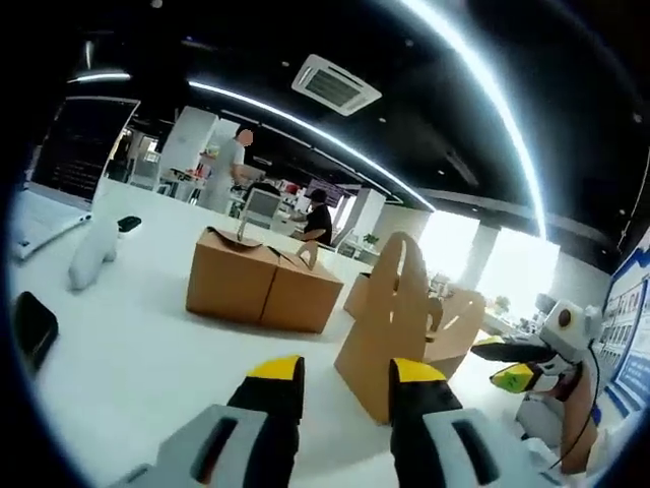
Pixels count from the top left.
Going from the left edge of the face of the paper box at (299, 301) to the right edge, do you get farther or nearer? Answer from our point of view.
farther

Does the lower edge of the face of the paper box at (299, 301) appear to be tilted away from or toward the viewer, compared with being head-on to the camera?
away

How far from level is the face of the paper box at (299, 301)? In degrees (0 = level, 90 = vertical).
88 deg

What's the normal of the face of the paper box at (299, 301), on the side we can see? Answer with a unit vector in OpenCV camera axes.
[0.40, 0.22, -0.89]

